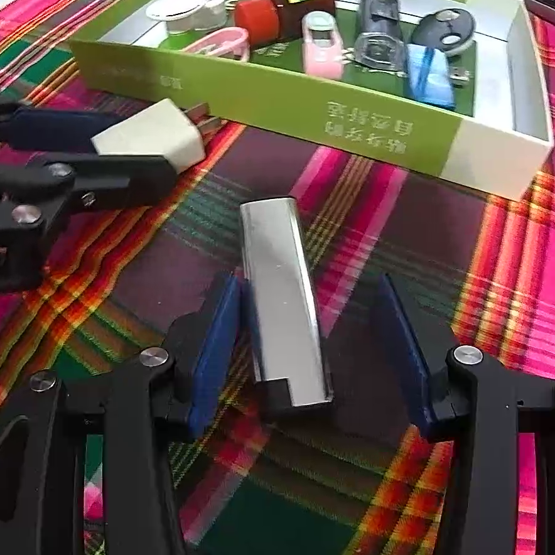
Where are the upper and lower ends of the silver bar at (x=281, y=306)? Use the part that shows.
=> (x=270, y=198) and (x=295, y=412)
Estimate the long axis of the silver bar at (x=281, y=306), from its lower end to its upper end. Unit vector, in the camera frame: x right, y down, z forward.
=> [-0.09, -0.90, 0.42]
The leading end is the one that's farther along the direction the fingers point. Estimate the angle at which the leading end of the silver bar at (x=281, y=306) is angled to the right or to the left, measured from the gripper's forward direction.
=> 10 degrees left
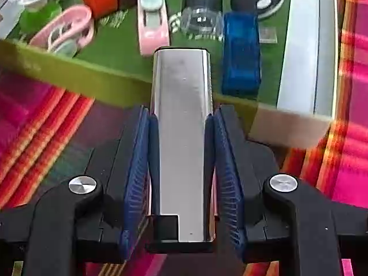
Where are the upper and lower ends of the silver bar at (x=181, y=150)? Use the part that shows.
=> (x=180, y=48) and (x=183, y=251)
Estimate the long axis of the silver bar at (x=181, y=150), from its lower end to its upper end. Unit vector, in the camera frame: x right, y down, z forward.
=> [-0.02, -0.90, 0.43]
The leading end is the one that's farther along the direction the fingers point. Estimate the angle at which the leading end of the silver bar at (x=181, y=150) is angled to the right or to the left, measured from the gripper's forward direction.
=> 1 degree left
